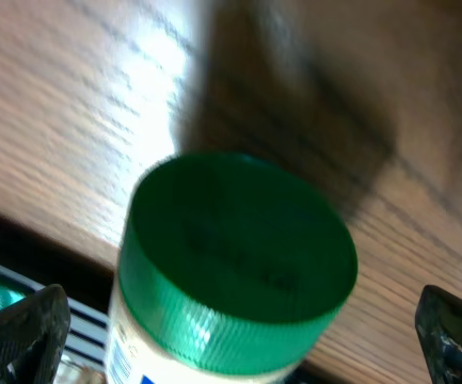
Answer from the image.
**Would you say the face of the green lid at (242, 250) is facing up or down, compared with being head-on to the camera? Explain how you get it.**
Normal (right, down, forward): [0.28, -0.66, -0.70]
Result: Up.

